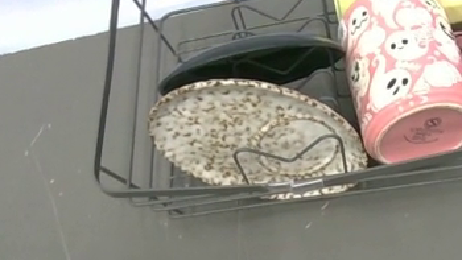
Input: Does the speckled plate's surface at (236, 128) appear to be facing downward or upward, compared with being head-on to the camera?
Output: down
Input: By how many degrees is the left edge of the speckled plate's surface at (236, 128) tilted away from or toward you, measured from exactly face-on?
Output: 0°
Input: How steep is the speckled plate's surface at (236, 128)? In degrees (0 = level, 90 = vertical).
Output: 78°
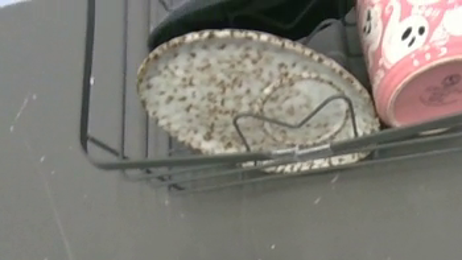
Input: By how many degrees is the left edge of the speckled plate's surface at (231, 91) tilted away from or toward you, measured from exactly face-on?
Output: away by 1°
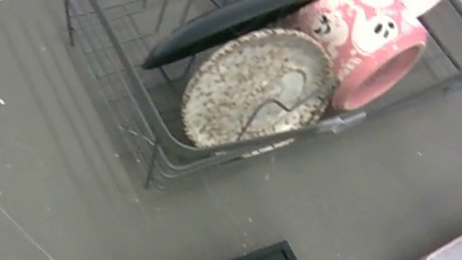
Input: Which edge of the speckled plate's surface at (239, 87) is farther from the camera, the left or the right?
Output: right
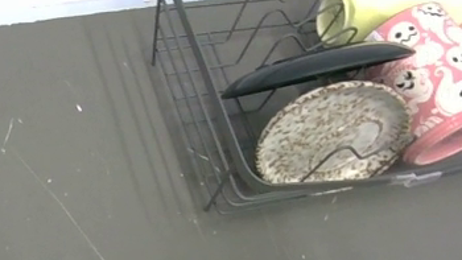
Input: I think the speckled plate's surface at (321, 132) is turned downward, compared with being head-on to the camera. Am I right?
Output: yes
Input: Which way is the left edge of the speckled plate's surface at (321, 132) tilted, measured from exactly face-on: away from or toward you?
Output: toward
